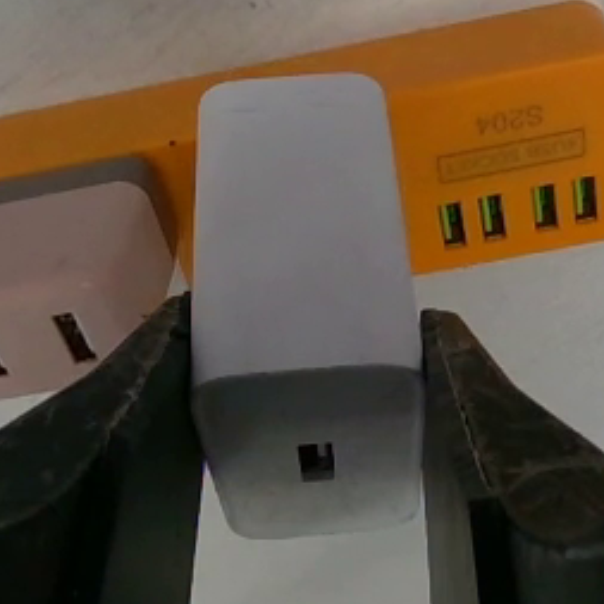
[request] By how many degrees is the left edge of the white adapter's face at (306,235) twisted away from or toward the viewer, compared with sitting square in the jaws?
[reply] 1 degree away
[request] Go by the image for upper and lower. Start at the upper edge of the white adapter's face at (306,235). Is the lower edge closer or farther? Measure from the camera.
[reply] Closer
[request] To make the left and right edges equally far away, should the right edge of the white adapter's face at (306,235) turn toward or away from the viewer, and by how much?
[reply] Turn it 4 degrees away from the viewer
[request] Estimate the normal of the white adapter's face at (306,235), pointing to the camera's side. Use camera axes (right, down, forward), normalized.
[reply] [-0.06, -0.55, -0.83]
